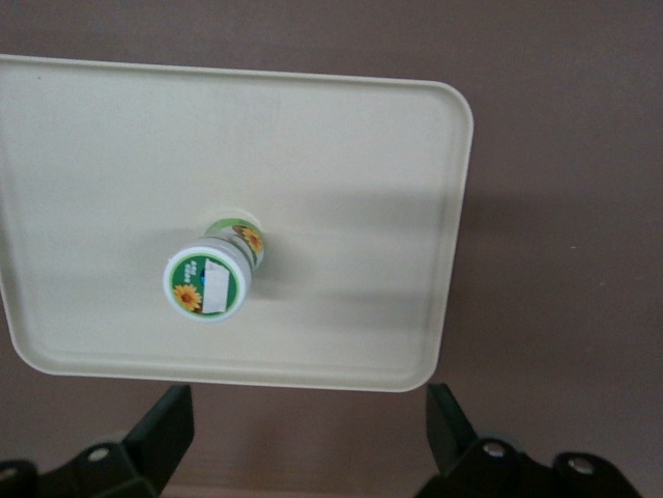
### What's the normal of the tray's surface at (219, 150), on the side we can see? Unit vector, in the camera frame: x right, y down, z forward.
(0.00, 0.31, -0.95)

